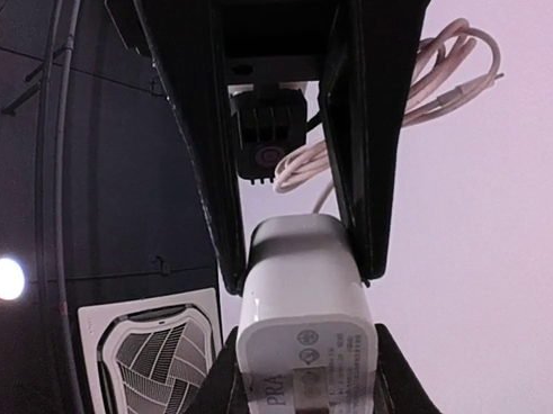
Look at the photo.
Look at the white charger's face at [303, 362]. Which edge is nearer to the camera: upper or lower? upper
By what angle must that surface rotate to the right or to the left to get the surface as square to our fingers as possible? turn it 2° left
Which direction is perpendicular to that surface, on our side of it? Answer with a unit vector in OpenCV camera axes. (-0.03, 0.28, -0.96)
